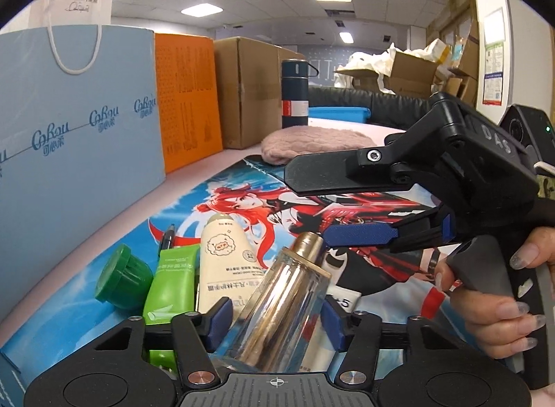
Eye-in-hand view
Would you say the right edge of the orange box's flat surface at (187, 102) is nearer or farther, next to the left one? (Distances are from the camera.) Farther
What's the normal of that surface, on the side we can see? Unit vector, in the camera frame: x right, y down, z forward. (0.89, 0.15, -0.43)
